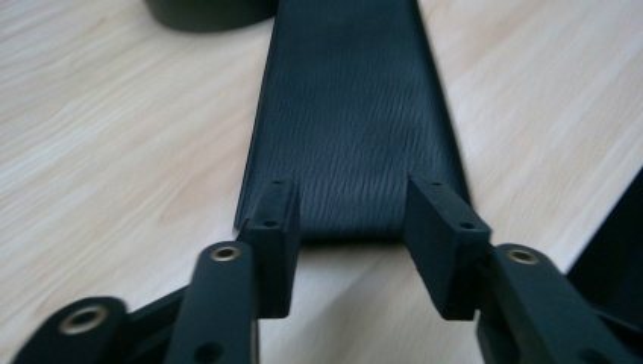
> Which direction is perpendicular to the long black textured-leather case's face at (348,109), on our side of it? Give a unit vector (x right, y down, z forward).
x=-0.10, y=-0.54, z=-0.84
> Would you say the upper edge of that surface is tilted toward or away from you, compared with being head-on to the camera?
away
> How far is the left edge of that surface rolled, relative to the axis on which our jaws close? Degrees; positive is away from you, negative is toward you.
6
